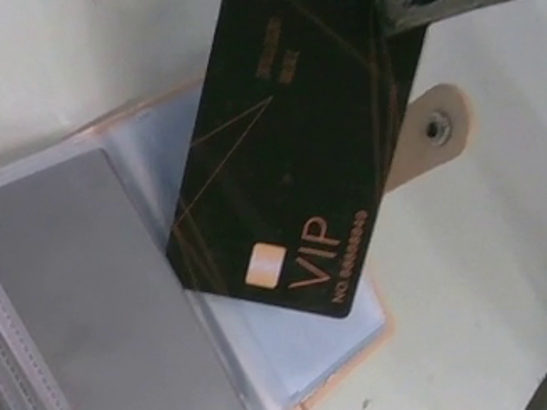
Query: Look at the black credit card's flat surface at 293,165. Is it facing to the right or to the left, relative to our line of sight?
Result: right
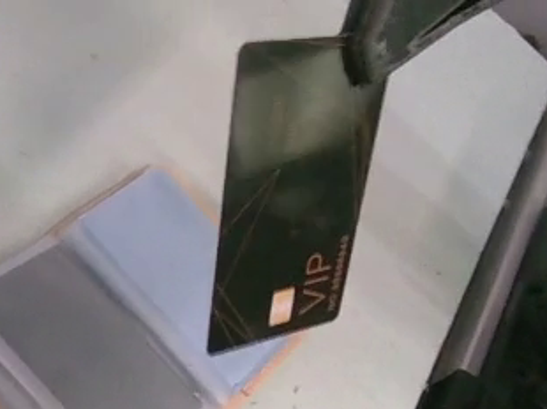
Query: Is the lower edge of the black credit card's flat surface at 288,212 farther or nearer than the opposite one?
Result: farther
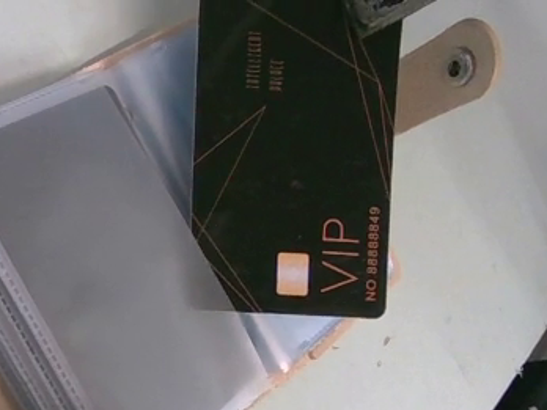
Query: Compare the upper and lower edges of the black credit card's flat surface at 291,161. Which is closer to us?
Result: lower
